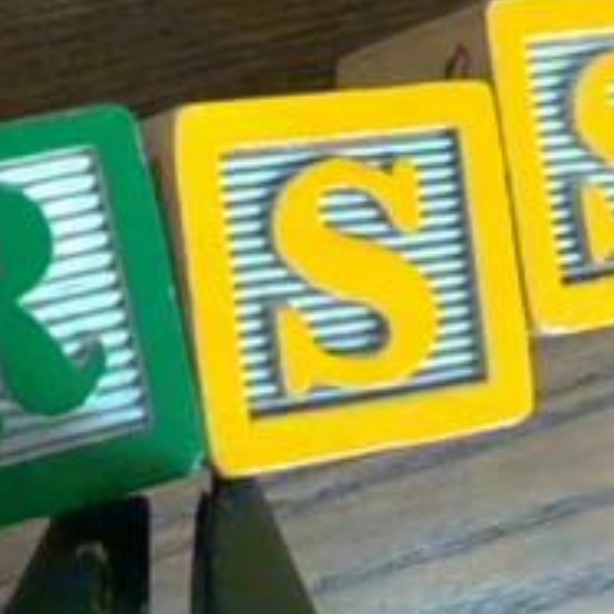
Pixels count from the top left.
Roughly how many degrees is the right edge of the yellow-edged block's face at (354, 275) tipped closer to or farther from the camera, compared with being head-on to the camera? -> Farther by 26°
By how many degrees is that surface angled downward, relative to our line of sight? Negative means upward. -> 1
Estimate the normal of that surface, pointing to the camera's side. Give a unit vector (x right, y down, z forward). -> x=0.40, y=0.04, z=-0.92
